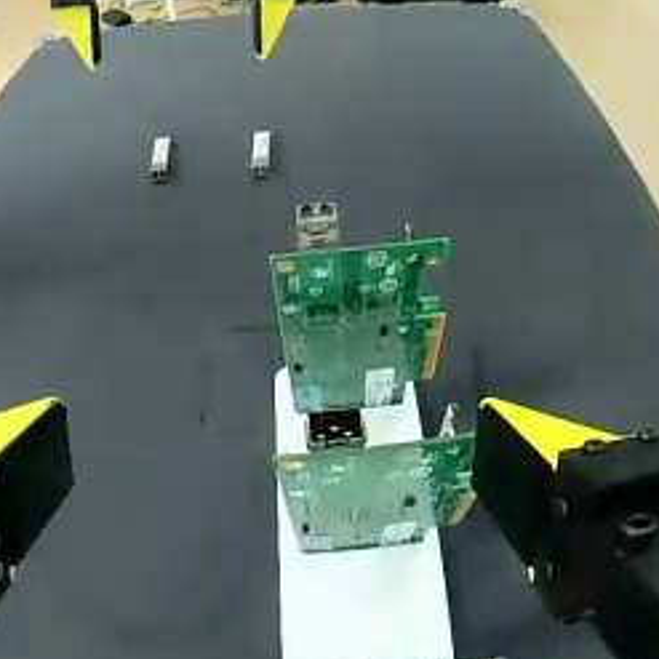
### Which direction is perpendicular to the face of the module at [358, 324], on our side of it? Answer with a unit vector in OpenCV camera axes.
(0.08, 0.80, -0.59)

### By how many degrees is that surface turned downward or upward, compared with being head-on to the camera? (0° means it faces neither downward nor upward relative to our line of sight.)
Down by 53 degrees

